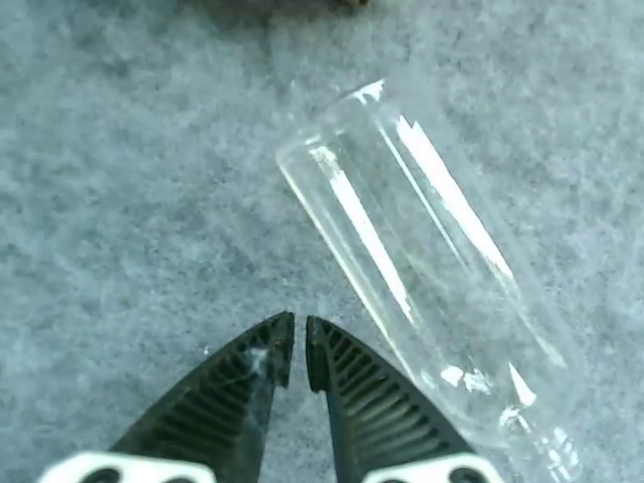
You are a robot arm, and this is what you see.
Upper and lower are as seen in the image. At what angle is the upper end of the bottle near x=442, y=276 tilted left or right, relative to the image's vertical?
32° left
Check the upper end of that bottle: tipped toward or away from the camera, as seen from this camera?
toward the camera
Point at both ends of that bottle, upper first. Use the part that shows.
x=335, y=103 and x=571, y=481
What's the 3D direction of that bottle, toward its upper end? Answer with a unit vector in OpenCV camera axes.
x=-0.54, y=-0.84, z=-0.07
